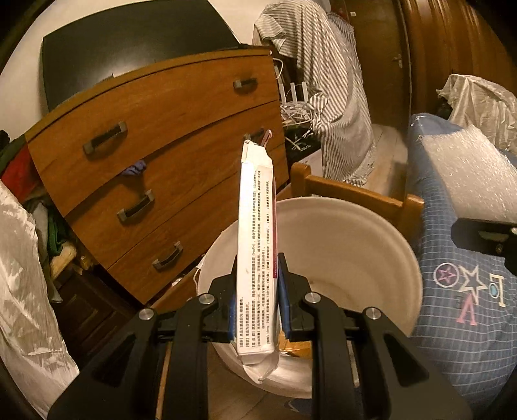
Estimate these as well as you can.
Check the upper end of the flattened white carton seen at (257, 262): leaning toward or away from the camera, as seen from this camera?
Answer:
Away from the camera
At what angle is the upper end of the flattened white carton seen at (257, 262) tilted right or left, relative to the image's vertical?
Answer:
0 deg
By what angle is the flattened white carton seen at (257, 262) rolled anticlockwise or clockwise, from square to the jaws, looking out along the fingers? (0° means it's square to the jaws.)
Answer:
0 deg
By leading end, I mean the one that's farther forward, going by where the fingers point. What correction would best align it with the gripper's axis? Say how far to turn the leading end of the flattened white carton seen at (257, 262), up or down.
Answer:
Turn it down by 53 deg
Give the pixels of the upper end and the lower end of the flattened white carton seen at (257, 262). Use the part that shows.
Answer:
(257, 140) and (257, 381)
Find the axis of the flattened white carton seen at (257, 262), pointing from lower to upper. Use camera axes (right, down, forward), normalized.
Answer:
[0.00, -0.92, 0.38]
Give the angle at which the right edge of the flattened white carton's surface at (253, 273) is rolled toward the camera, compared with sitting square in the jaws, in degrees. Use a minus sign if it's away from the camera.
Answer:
-19
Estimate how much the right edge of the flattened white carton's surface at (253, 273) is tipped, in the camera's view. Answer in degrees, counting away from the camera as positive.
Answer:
17
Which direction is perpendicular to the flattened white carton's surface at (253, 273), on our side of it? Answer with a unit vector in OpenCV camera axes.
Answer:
[0.32, -0.36, -0.88]
